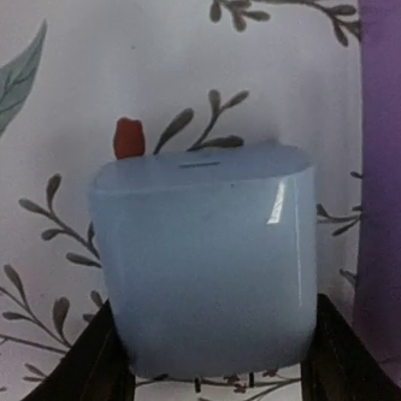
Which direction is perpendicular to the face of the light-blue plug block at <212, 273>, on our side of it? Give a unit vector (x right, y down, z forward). x=0.01, y=0.33, z=-0.94
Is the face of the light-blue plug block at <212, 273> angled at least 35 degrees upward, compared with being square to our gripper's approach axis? no
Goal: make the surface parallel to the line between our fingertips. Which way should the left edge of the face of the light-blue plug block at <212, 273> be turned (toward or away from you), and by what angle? turn it away from me by 3 degrees
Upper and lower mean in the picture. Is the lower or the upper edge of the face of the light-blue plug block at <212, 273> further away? lower
